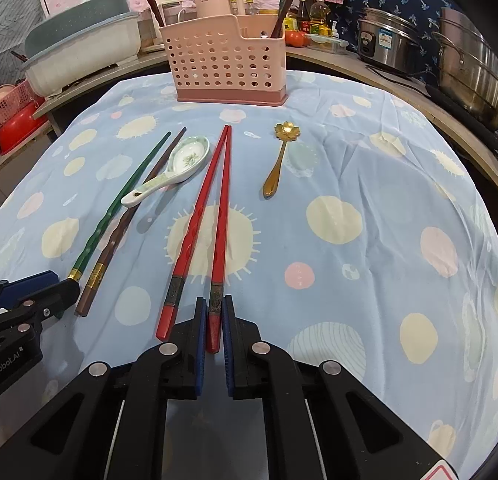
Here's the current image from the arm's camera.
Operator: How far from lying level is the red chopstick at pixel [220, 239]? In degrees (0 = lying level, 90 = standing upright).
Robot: 1 deg.
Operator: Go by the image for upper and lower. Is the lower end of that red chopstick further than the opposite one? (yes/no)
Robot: No.
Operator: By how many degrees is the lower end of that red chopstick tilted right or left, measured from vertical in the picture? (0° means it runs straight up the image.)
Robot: Left by 5 deg.
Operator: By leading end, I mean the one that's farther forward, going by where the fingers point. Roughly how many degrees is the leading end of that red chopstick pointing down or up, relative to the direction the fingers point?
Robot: Up by 41 deg.
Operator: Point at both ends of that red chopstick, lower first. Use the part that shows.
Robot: [211, 353] and [230, 126]
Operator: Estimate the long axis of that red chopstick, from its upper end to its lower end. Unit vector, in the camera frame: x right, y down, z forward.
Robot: [0.00, 0.80, -0.59]
